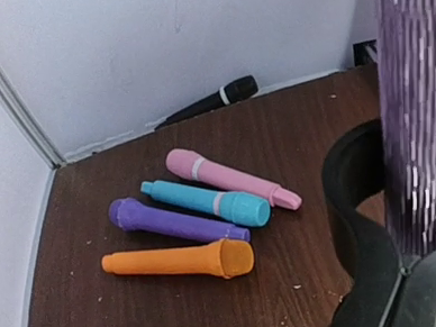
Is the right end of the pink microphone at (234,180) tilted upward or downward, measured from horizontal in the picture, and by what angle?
Downward by 18°.
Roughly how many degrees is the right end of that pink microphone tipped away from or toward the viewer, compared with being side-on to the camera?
Toward the viewer by 32°.
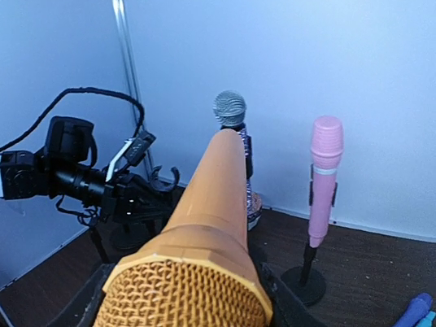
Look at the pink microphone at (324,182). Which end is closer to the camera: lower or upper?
The upper end.
